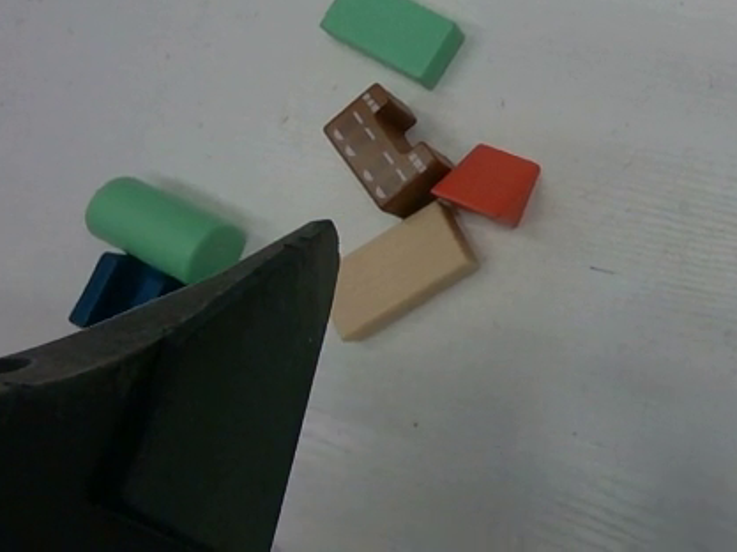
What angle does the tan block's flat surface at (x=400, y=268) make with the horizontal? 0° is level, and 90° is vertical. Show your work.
Normal (right, down, forward): [-0.48, -0.07, -0.87]
Up: [-0.42, -0.06, -0.90]
Result: 4 deg
